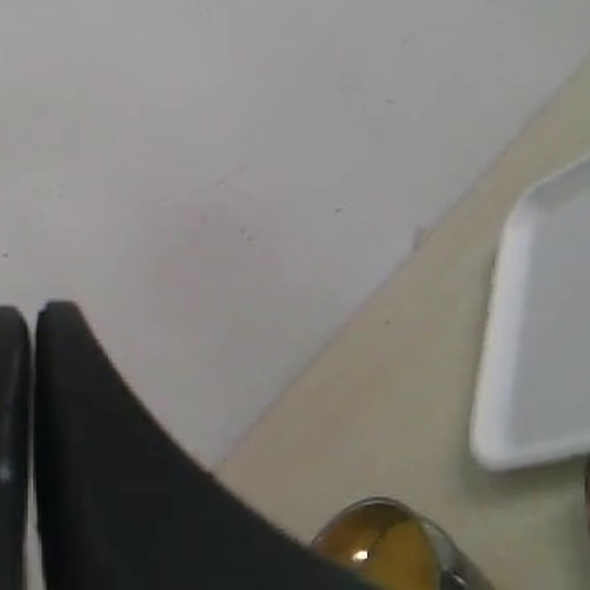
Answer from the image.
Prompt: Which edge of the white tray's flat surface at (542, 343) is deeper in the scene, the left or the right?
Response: Left.

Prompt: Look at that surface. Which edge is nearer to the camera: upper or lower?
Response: Lower.

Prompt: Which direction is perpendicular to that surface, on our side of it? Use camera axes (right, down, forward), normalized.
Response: x=-0.82, y=-0.49, z=-0.31

